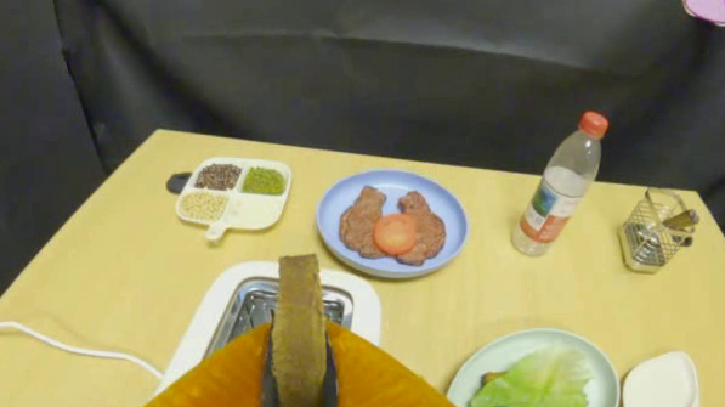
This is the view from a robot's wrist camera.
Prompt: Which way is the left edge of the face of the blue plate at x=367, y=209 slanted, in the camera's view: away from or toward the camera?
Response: toward the camera

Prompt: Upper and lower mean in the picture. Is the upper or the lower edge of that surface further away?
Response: the upper edge

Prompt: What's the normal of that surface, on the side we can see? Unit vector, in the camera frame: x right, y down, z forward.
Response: [0.11, -0.71, -0.69]

